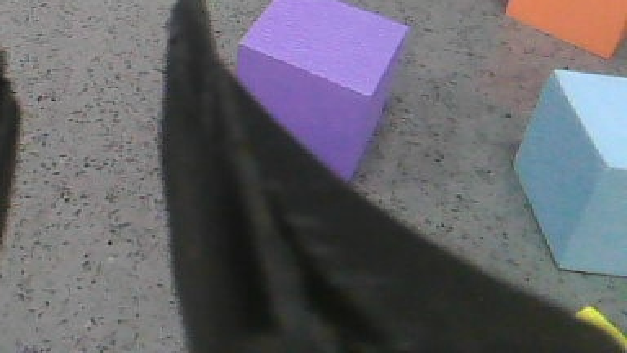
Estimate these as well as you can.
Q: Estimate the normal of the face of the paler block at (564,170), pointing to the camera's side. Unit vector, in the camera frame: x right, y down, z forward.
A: [-0.97, -0.08, -0.21]
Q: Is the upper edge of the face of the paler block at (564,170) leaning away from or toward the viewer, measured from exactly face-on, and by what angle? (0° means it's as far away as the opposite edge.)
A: away from the viewer by 7°
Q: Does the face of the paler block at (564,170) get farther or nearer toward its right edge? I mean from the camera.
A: nearer
